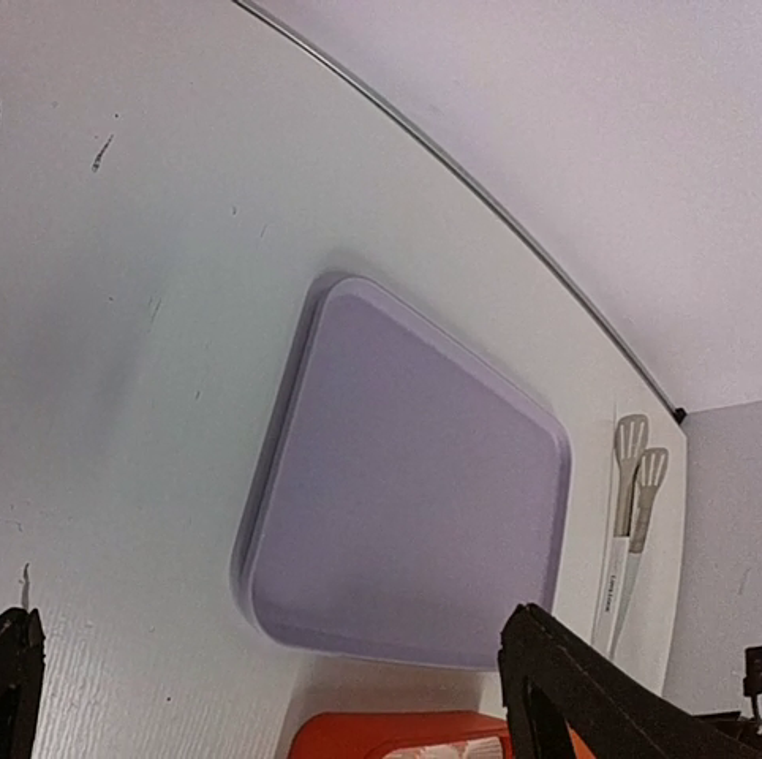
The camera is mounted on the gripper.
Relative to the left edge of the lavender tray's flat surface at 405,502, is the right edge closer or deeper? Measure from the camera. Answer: Deeper
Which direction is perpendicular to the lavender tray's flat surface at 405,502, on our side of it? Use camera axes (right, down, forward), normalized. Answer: x=0.70, y=-0.17, z=-0.70
